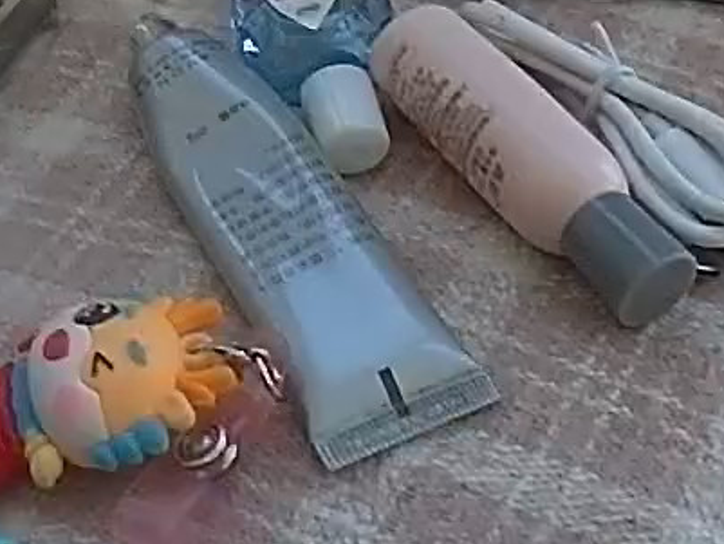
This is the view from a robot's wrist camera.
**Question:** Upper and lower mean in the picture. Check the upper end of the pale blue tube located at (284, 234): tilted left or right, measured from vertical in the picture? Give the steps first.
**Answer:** Ends: upper (148, 21); lower (417, 452)
Result: Left

